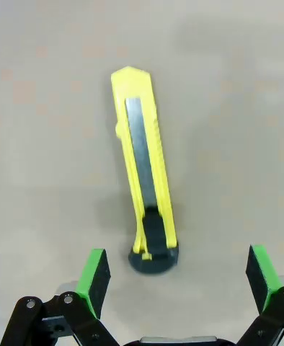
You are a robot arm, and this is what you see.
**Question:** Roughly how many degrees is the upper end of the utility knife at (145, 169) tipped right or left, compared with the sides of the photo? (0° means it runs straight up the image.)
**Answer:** left by 9 deg

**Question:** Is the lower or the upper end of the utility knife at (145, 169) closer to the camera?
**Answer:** upper

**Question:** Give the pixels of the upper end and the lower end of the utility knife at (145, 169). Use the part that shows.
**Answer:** (130, 66) and (163, 272)

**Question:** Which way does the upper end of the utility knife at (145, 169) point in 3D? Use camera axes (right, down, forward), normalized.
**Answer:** x=-0.16, y=-0.94, z=-0.29

